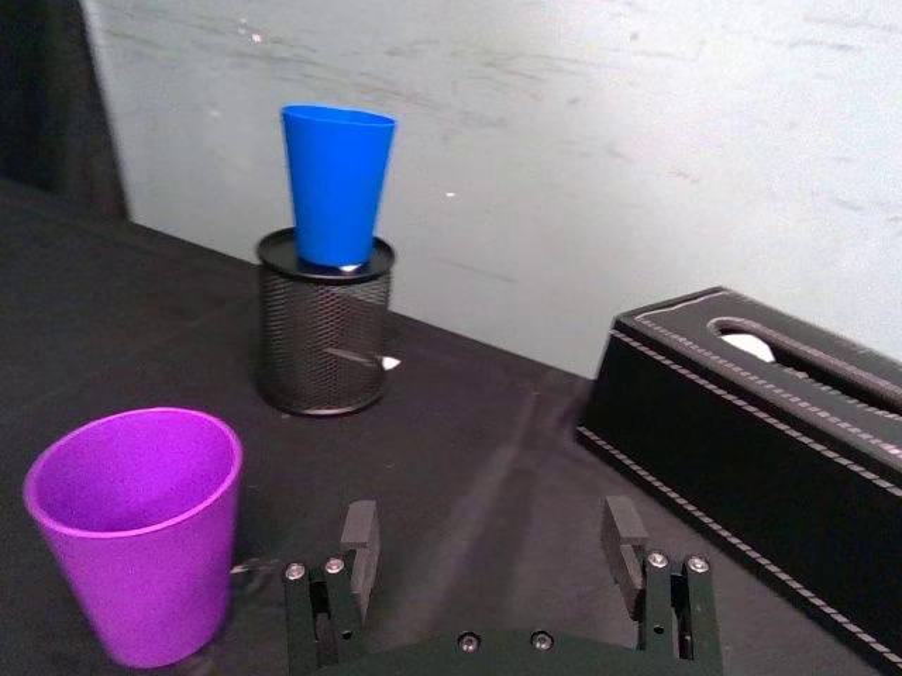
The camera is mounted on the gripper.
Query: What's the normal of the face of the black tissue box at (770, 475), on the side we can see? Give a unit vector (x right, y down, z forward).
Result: [-0.77, 0.24, -0.59]
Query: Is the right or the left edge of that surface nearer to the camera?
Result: The right edge
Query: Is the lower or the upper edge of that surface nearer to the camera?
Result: The upper edge
